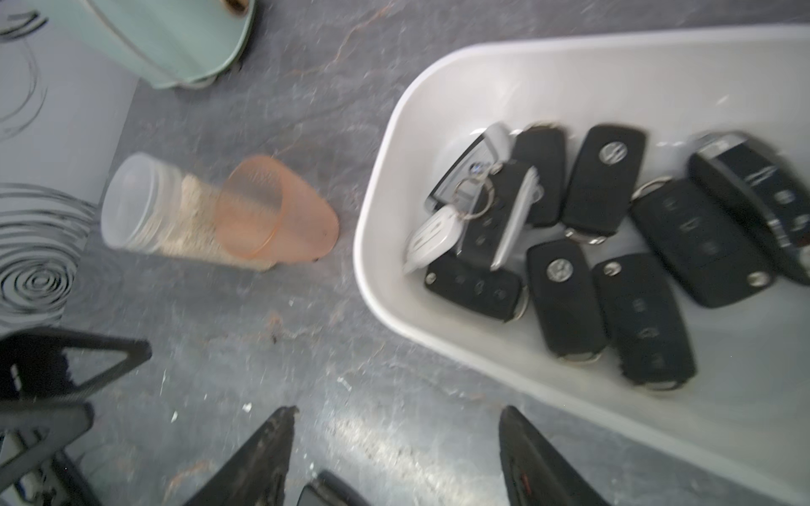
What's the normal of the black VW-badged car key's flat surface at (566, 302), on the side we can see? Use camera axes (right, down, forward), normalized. (-0.38, -0.17, -0.91)
